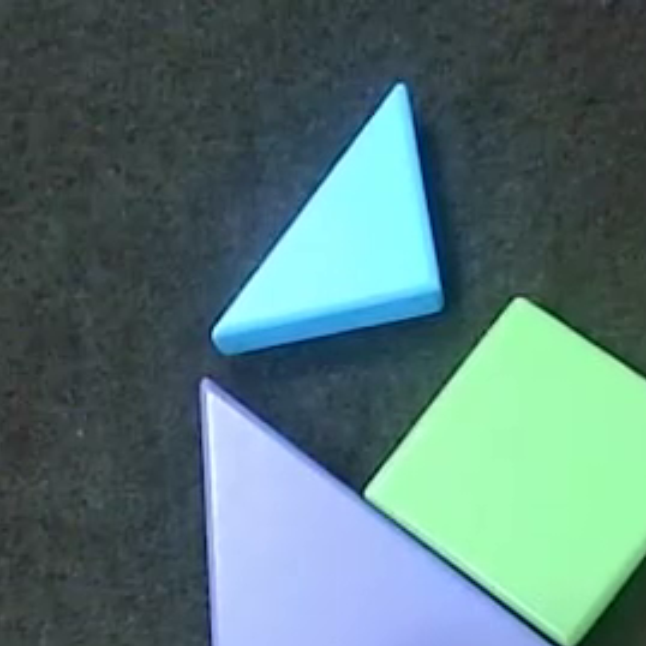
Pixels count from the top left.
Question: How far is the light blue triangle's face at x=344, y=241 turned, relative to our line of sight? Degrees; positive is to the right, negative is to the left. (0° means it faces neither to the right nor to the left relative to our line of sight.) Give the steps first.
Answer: Normal (right, down, forward): [-0.22, -0.42, -0.88]
Result: -13

